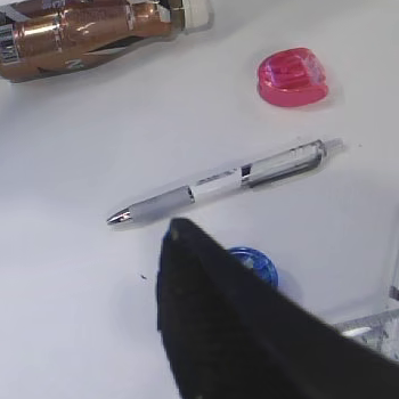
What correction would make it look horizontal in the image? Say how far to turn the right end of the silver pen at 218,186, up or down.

turn it 18° down

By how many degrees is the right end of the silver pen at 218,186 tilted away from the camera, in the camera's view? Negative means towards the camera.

9

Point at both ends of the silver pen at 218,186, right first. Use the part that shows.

343,144 and 107,223

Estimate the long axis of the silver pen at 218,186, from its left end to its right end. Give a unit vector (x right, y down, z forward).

x=0.93, y=-0.34, z=0.12

